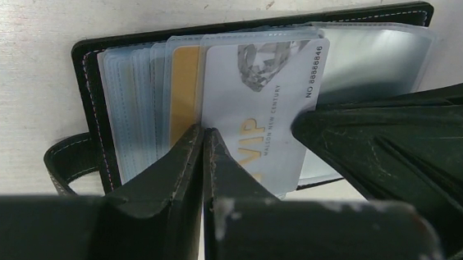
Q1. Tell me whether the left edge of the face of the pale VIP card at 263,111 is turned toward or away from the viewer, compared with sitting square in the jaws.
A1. toward the viewer

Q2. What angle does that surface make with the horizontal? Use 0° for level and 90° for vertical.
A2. 1°

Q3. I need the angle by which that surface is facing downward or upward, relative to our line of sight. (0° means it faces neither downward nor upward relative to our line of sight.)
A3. downward by 37°

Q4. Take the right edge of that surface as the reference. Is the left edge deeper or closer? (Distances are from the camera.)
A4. closer

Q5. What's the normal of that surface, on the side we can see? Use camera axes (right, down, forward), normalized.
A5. [0.32, 0.59, -0.74]

